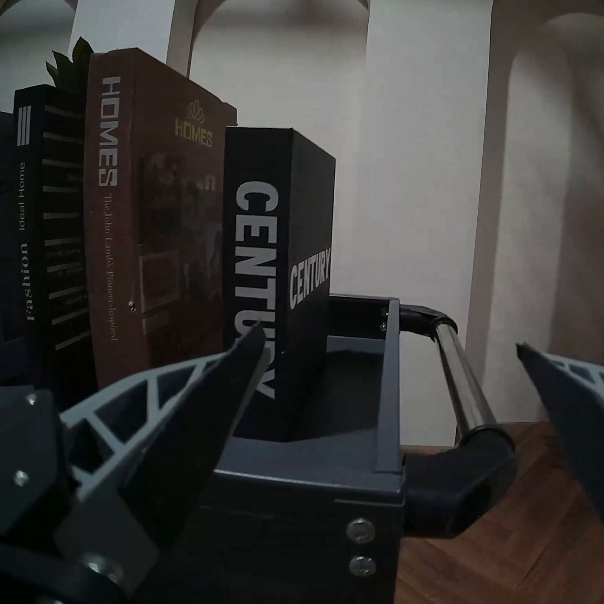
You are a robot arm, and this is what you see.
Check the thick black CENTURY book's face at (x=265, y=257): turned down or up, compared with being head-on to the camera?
Down
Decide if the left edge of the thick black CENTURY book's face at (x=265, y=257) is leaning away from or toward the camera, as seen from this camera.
Away from the camera
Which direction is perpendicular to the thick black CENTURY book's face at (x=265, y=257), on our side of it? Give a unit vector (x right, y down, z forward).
[-0.26, 0.24, -0.93]
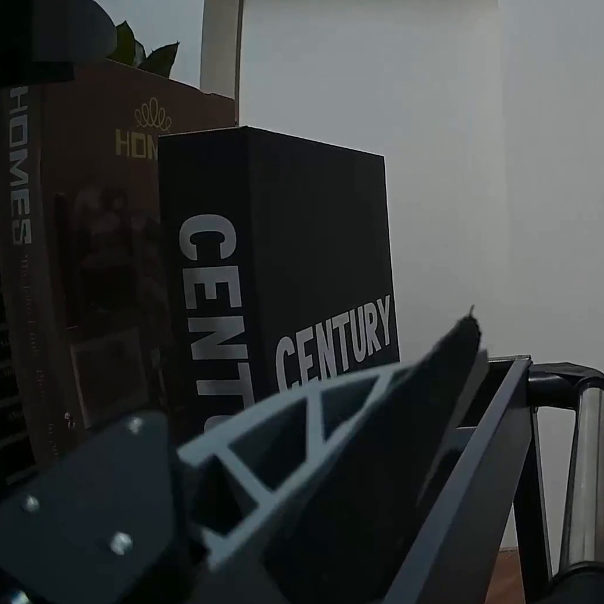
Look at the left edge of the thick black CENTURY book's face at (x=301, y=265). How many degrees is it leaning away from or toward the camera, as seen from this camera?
61 deg toward the camera
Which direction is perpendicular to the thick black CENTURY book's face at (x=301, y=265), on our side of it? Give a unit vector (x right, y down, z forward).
[0.88, -0.03, -0.48]
